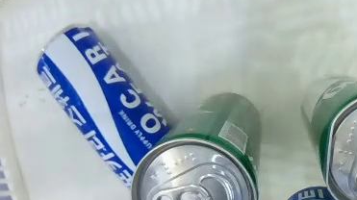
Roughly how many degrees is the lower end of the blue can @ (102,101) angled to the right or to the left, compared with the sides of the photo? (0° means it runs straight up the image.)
right by 35 degrees
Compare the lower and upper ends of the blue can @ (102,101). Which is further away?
upper
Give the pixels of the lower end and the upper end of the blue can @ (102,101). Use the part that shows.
(151,166) and (57,34)
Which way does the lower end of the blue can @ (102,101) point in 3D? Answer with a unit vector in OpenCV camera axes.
x=0.61, y=0.79, z=-0.08
